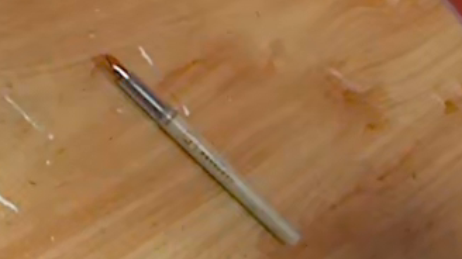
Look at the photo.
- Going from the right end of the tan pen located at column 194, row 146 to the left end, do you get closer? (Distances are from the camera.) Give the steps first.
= Ends: left column 103, row 58; right column 296, row 244
Axis, right to left (right, down, forward): (-0.70, -0.68, -0.22)
Result: Yep
